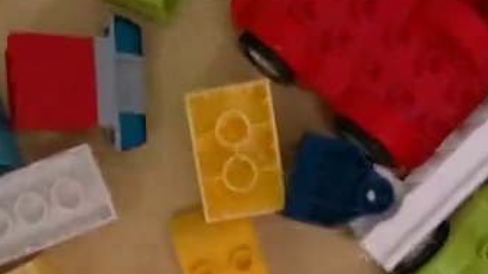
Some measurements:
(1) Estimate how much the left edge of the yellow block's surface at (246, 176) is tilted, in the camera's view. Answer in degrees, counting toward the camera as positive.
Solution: -6
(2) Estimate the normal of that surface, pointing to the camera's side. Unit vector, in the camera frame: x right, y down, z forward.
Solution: (-0.12, -0.05, -0.99)
